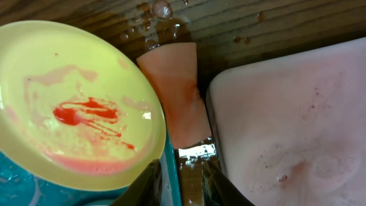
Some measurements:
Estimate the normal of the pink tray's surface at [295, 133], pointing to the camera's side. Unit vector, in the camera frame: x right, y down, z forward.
[-0.04, 0.33, -0.94]

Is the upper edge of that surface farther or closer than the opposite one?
closer

